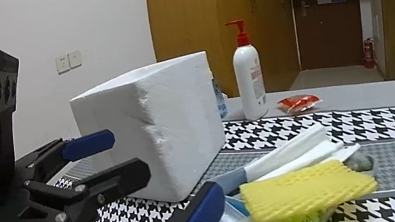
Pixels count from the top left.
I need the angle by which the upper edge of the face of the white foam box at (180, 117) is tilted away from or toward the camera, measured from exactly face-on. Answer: 8° away
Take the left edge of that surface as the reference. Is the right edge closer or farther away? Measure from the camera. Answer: farther away
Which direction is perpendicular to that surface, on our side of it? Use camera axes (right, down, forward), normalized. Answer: (0.80, -0.10, -0.59)
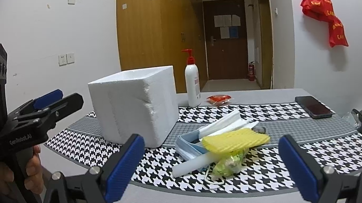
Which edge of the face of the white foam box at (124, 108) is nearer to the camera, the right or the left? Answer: right
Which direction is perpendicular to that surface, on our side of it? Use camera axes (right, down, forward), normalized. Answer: (-0.24, 0.33, -0.91)
